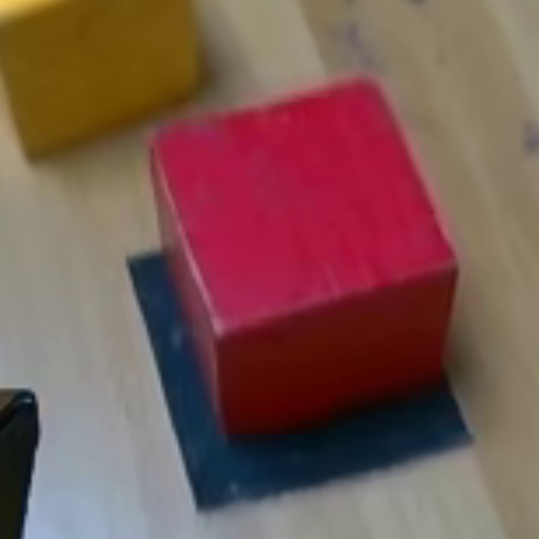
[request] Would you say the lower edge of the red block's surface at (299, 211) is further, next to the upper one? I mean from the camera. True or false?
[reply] False.
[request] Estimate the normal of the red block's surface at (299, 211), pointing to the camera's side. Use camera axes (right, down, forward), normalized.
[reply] (-0.02, -0.52, -0.85)
